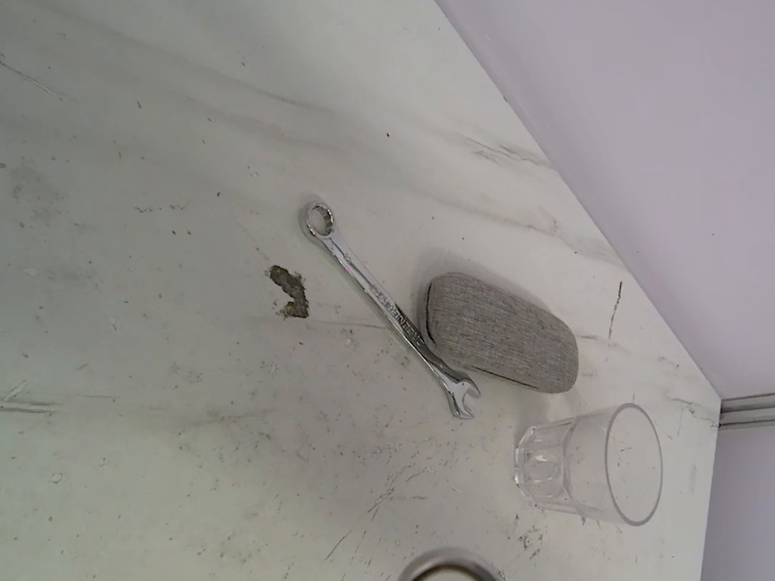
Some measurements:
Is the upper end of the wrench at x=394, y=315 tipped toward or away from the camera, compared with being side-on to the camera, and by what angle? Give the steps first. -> Ends: upper x=304, y=209; lower x=476, y=412
Axis, lower to upper (right, down, forward): [-0.64, -0.72, -0.27]
Result: toward the camera by 19 degrees
